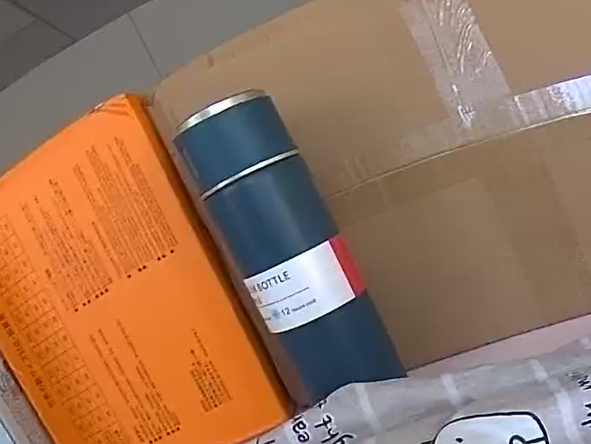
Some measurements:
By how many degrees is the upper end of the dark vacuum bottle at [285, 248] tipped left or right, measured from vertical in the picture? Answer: Left by 27 degrees
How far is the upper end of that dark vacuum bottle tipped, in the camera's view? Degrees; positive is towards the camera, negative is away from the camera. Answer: 4
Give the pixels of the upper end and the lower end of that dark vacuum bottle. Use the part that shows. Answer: [211, 104] and [358, 396]
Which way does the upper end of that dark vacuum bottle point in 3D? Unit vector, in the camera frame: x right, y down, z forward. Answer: (-0.44, -0.90, -0.03)
